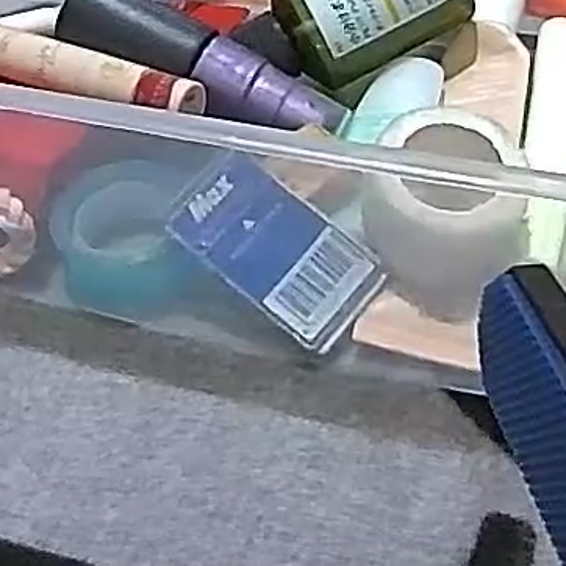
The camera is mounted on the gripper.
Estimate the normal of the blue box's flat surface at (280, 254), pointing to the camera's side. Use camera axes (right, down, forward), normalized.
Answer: x=-0.29, y=0.76, z=-0.58
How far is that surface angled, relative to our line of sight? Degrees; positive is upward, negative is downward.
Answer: -51
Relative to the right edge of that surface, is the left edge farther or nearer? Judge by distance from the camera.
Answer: farther
